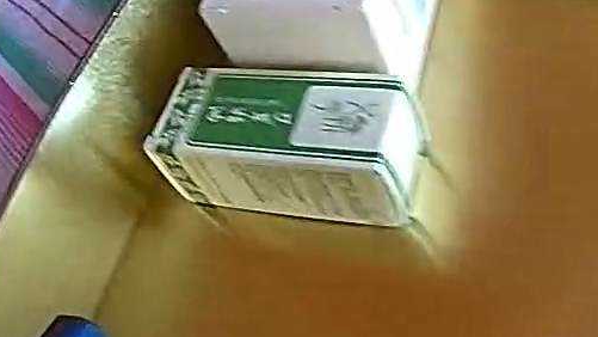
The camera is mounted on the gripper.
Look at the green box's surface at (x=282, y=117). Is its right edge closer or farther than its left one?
closer
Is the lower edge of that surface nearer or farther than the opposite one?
nearer
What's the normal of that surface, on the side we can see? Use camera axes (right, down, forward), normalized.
(-0.32, -0.49, -0.81)
